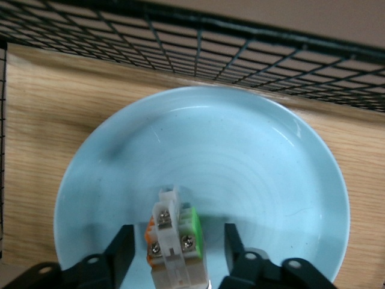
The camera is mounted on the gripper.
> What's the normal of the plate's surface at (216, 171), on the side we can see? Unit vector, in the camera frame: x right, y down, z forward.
(0.02, 0.20, -0.98)
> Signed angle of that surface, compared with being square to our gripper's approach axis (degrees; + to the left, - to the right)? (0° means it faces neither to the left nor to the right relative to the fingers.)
-2
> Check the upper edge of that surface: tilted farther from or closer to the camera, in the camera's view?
closer
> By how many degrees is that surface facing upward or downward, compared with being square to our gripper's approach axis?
down by 7 degrees
